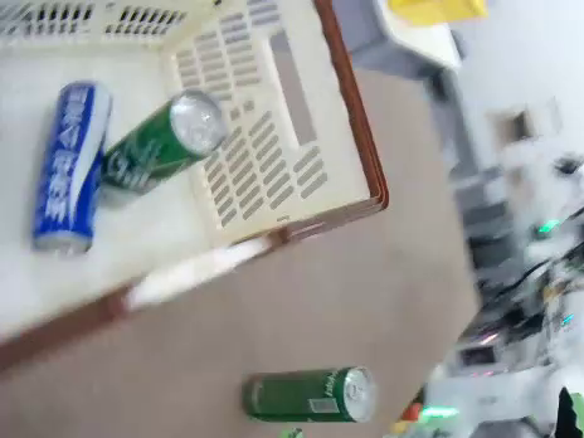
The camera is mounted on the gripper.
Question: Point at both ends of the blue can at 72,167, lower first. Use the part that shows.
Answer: 64,253 and 87,81

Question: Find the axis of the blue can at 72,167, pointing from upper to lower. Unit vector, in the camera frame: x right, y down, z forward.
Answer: x=0.06, y=0.95, z=-0.32

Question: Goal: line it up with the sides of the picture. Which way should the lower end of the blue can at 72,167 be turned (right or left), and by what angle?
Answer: turn it right by 8 degrees

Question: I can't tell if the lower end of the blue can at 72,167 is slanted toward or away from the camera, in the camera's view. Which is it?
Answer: toward

